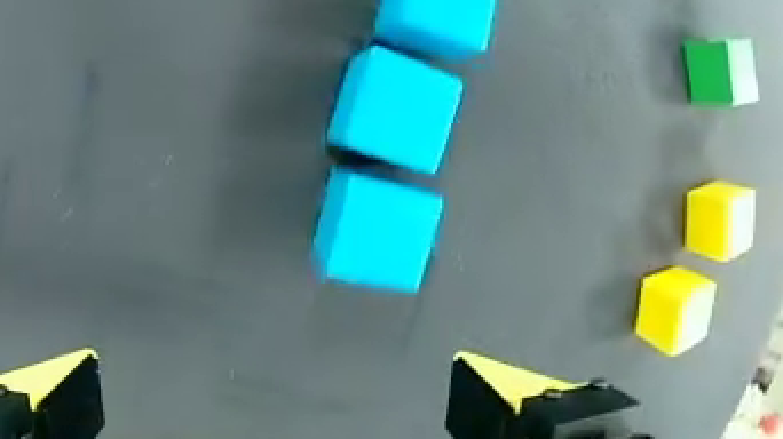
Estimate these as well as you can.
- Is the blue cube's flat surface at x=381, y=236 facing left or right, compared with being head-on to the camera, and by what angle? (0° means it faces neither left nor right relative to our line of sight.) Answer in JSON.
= {"direction": "right", "degrees": 16}
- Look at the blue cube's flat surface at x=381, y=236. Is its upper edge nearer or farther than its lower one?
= Nearer
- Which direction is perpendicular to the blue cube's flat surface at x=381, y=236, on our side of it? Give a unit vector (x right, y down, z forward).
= x=0.28, y=0.21, z=-0.94
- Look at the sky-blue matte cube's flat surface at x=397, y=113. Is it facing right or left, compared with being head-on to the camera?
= Right
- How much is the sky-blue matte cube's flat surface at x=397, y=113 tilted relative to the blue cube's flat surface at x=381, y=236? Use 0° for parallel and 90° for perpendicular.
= 1 degree
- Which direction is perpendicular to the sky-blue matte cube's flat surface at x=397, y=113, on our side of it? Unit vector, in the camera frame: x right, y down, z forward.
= x=0.27, y=0.21, z=-0.94
